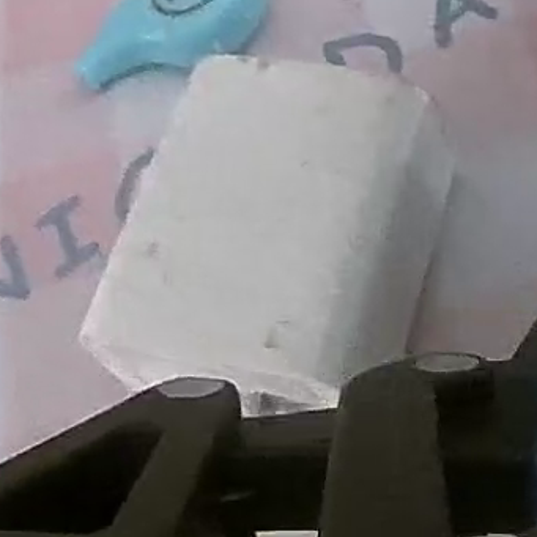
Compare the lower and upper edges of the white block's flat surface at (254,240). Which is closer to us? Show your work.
Normal (right, down, forward): [-0.37, -0.44, -0.82]
Result: lower

